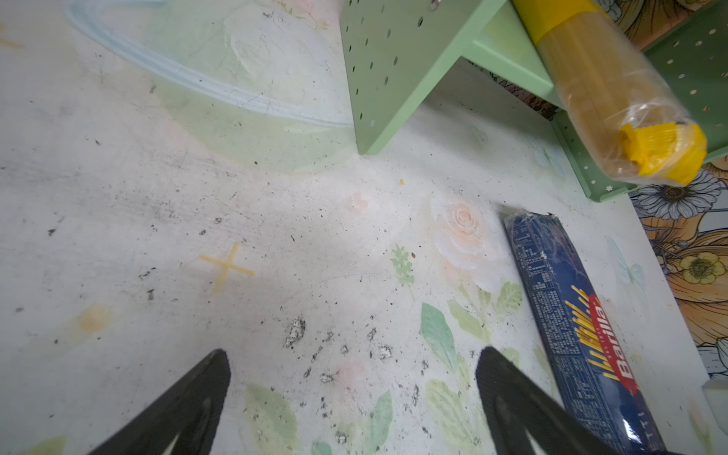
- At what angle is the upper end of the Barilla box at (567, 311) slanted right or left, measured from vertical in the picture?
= 22 degrees left.
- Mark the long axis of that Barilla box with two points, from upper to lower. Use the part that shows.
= (527, 209) and (624, 454)
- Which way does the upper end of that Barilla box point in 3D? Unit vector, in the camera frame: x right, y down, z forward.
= (-0.19, -0.94, 0.27)
